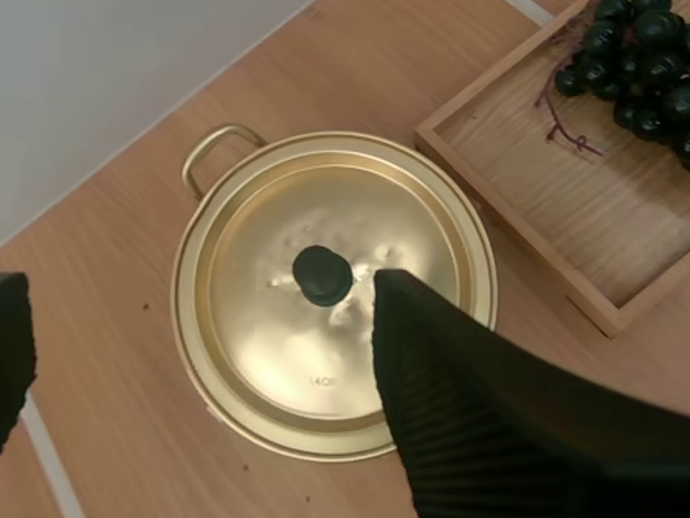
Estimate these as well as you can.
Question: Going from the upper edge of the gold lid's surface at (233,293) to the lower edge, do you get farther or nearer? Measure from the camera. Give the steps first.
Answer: Normal (right, down, forward): x=-0.15, y=-0.24, z=-0.96
Result: nearer

